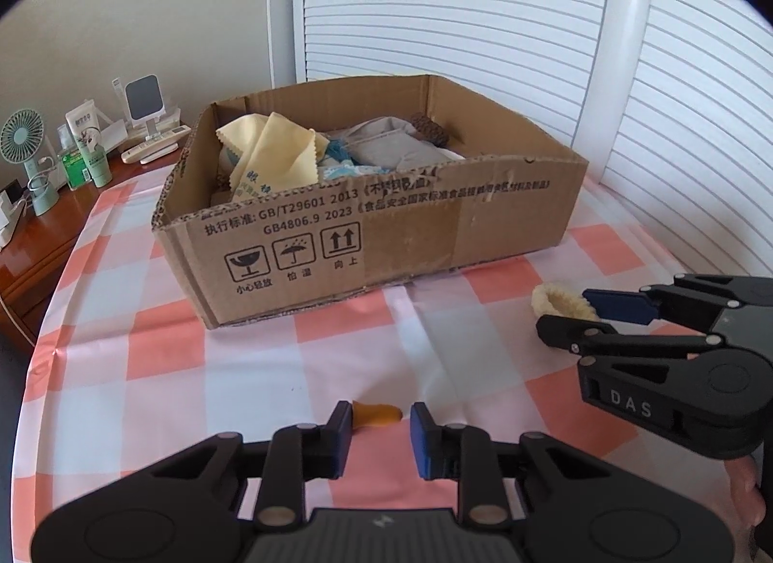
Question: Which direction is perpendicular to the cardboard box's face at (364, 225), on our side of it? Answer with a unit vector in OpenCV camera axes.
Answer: x=0.33, y=0.67, z=-0.66

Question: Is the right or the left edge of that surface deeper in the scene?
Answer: right

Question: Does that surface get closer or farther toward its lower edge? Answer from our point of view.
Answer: farther

